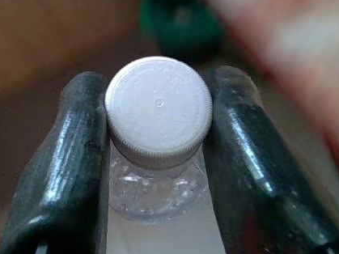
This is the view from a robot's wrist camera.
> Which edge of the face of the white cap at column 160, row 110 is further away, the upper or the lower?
Upper.
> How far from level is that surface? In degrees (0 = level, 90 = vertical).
13°.
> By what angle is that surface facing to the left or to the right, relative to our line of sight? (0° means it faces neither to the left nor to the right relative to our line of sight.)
1° right.
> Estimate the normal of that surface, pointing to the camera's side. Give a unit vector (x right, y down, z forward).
(0.05, -0.32, -0.95)
